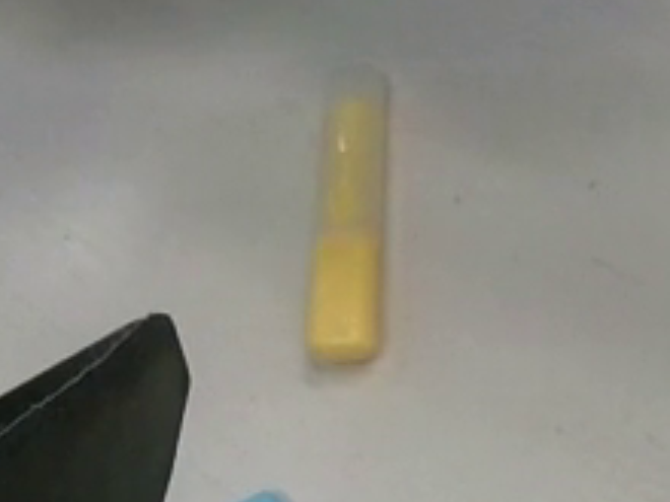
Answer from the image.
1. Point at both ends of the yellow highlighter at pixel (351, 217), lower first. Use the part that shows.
(342, 364) and (361, 70)
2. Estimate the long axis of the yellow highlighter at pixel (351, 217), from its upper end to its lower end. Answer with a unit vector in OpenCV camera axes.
x=-0.06, y=0.86, z=-0.51
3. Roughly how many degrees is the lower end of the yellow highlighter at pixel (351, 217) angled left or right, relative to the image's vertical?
left by 4°
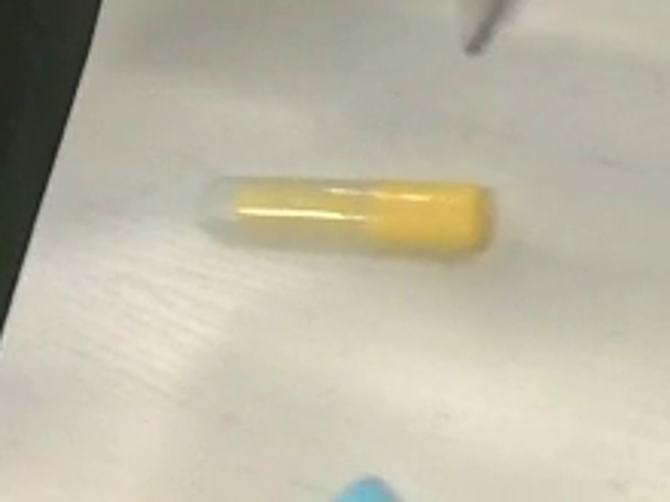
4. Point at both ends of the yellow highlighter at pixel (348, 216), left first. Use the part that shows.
(201, 209) and (492, 223)
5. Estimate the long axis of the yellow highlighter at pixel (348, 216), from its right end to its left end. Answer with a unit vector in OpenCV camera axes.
x=-0.83, y=-0.07, z=0.55
